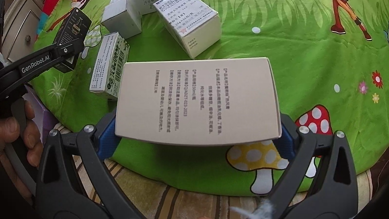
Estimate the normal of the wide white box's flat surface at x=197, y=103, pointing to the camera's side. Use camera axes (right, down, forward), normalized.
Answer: [-0.10, -0.18, -0.98]
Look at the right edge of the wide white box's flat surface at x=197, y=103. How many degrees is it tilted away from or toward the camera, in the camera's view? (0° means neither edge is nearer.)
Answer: 5° toward
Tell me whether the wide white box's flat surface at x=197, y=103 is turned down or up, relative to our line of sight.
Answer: up
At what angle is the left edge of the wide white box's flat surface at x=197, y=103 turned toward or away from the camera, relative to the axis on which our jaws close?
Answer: 5° away
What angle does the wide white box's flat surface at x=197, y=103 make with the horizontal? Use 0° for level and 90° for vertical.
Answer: 5°
